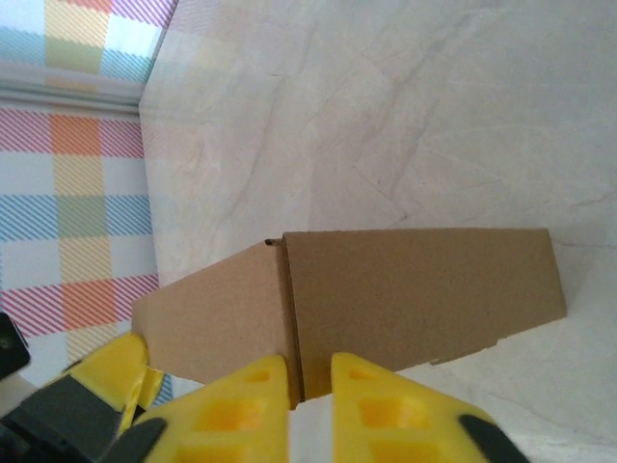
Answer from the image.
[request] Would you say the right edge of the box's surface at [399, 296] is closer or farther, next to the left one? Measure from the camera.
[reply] Farther.
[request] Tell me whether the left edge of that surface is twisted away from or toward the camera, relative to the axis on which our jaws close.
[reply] Toward the camera.
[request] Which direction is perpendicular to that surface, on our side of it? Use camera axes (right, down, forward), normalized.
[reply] (0.53, -0.20, -0.83)
